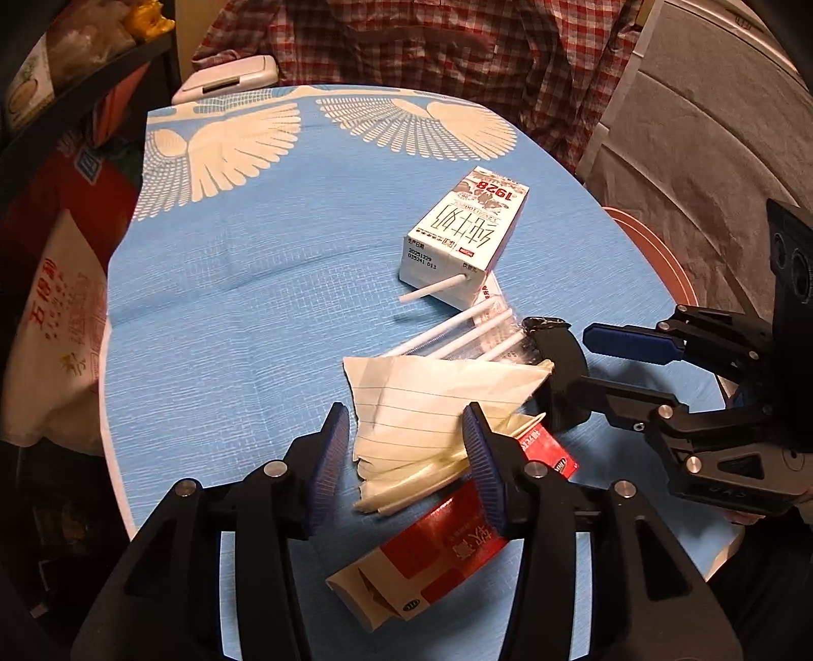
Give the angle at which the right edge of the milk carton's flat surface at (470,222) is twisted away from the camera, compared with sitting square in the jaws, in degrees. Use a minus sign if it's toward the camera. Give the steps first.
Normal (right, down, forward): (0.12, -0.53, -0.84)
Line between the fingertips: (1.00, 0.01, 0.01)
Result: 6

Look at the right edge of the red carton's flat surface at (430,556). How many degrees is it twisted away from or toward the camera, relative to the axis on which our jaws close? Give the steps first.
Normal (right, down, forward): (0.10, -0.51, -0.85)
Line between the fingertips: (1.00, 0.01, 0.01)
Result: away by 5°

